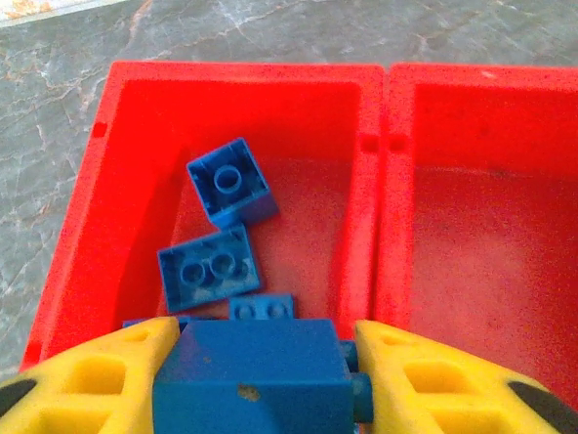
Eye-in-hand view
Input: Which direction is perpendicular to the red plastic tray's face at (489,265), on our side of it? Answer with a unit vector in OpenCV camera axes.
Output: x=-0.12, y=-0.24, z=-0.96
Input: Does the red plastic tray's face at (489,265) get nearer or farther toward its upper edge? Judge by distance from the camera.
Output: Farther
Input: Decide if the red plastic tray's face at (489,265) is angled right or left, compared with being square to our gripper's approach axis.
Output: Left
